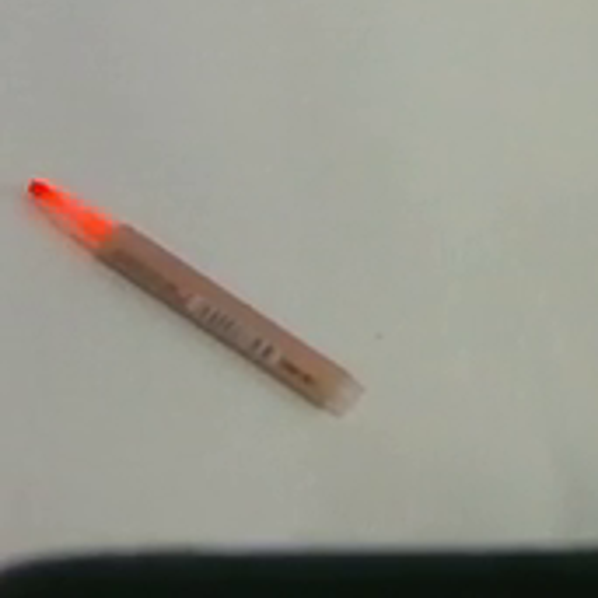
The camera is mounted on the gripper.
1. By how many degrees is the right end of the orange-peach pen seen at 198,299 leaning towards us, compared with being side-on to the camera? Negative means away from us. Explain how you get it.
Ends: right 350,402; left 30,185
Axis, left to right (right, down, forward): (0.76, 0.61, -0.20)
Result: 14
